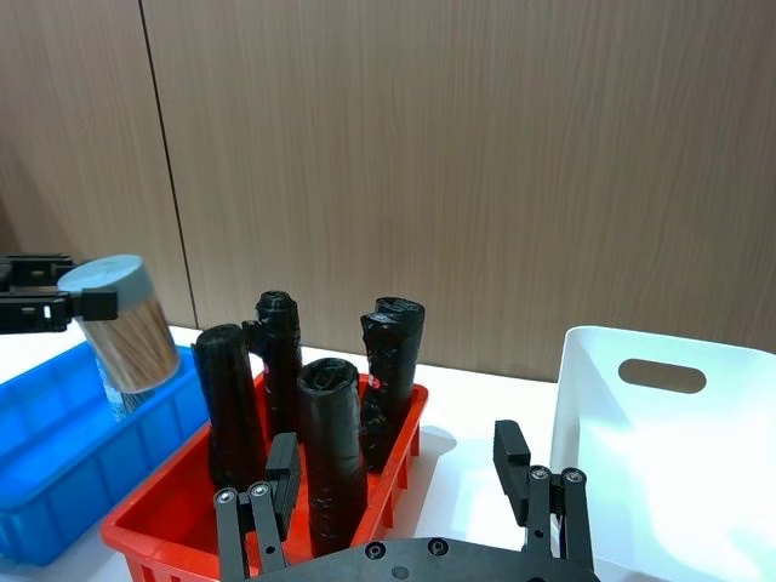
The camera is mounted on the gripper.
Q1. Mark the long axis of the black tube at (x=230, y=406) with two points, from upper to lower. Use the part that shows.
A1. (x=221, y=325) and (x=240, y=491)

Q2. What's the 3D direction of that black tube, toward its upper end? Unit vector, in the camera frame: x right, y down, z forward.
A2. (0.00, -0.95, -0.30)

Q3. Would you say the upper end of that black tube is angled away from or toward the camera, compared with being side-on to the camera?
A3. Toward

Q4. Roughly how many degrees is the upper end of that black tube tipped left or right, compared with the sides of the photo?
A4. Left by 7 degrees

